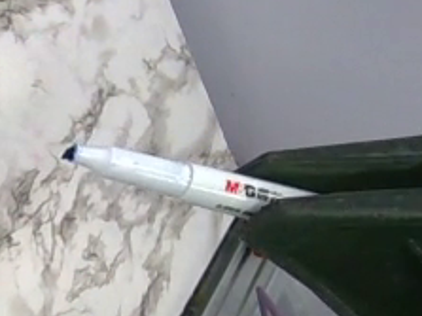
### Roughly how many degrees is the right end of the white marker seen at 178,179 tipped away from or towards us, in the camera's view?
25° away

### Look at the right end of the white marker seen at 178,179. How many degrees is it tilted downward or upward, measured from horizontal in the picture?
13° down

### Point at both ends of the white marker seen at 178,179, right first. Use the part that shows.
305,209 and 64,152

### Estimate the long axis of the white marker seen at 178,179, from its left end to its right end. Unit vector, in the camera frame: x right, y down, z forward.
(0.86, 0.25, 0.44)

